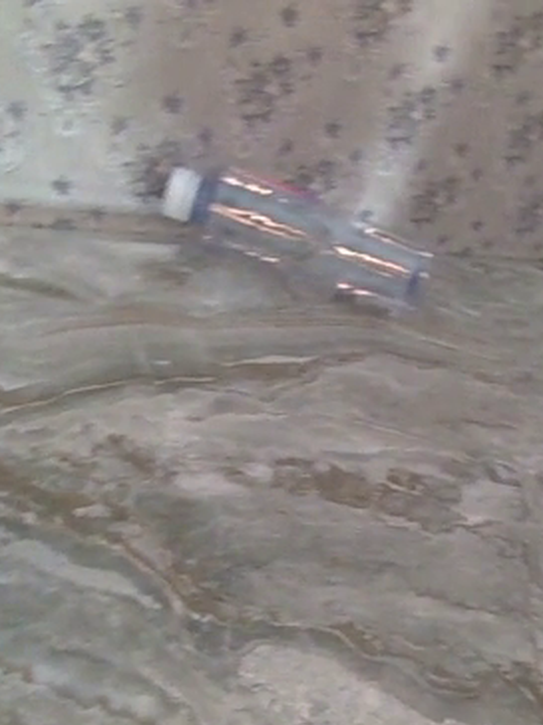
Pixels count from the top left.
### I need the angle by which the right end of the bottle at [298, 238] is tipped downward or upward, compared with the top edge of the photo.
24° downward.

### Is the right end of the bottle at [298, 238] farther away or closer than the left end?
Farther away.

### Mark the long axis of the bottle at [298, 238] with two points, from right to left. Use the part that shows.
[422, 294] and [169, 180]

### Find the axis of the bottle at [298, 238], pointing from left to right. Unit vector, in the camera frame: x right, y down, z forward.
x=0.86, y=0.29, z=0.42

